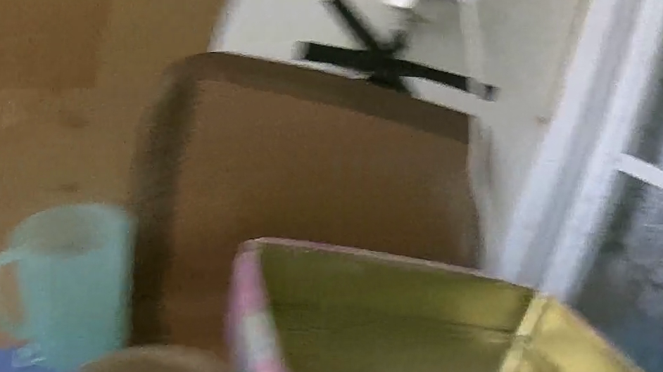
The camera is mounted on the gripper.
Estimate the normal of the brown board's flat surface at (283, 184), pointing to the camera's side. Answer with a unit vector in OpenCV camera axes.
x=0.45, y=0.16, z=-0.88
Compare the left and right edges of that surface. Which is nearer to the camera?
left
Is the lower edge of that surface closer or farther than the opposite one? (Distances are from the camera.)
farther
